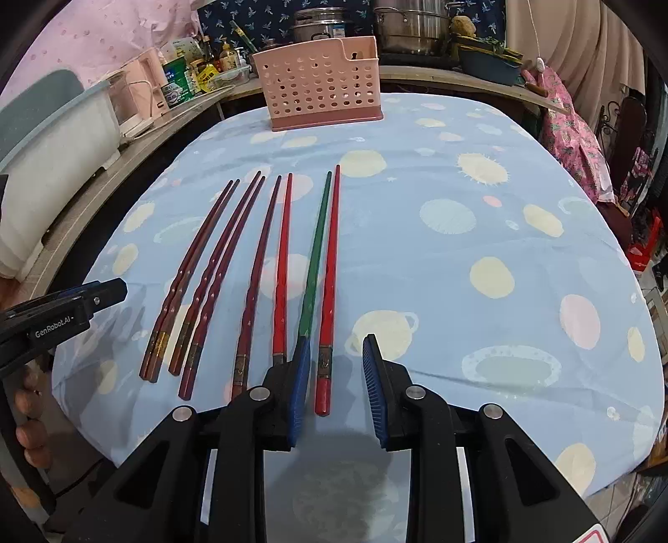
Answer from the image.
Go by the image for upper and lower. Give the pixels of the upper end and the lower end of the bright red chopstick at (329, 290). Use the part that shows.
(338, 165) and (321, 415)
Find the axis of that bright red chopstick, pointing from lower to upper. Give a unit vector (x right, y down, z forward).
(0.04, -0.79, 0.61)
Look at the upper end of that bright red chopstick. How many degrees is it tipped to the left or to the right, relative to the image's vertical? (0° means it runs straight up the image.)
To the right by 4 degrees
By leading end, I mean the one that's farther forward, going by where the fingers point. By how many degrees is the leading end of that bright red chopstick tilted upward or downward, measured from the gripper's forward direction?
Upward by 39 degrees
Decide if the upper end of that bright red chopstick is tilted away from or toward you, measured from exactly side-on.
Away from me
